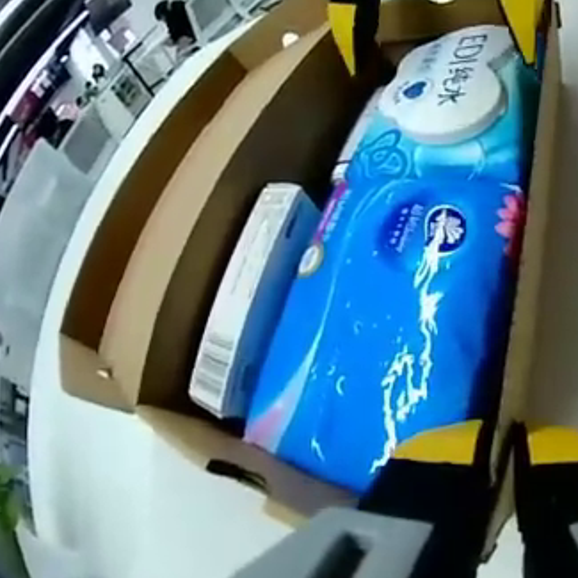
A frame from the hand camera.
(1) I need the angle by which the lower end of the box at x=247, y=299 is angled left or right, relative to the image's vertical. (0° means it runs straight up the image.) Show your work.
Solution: Ends: lower x=213, y=416; upper x=297, y=186
Result: Left by 20°
